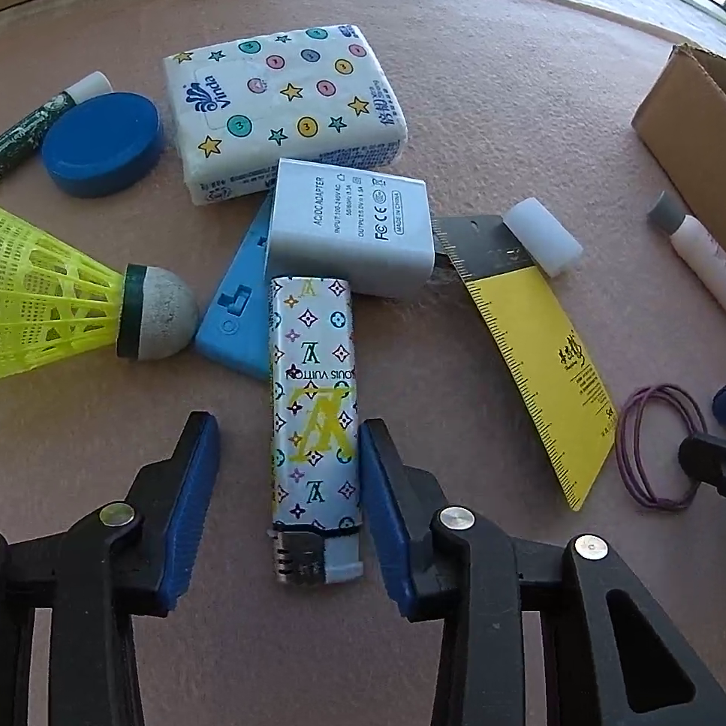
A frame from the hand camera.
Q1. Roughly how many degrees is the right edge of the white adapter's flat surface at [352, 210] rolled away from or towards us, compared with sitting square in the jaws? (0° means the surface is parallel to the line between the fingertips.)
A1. 5° away

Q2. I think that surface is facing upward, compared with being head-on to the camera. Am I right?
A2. yep

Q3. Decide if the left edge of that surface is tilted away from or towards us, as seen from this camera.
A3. towards

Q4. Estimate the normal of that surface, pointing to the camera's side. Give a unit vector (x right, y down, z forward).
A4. [0.25, -0.33, -0.91]

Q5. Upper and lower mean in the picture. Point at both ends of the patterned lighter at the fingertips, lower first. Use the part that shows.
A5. [316, 584] and [311, 275]

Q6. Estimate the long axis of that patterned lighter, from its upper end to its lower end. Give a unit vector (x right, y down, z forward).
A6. [0.05, 0.97, -0.23]

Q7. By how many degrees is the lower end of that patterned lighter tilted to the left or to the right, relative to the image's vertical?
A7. 1° right

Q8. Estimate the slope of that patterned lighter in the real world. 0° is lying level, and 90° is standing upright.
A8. 5°

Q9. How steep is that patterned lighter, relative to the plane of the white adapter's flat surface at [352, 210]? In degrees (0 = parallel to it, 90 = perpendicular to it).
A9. 6°

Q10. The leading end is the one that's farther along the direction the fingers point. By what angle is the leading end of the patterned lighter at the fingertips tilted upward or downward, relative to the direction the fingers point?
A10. 54° up

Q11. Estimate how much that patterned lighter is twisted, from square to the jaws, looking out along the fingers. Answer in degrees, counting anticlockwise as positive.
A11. 1

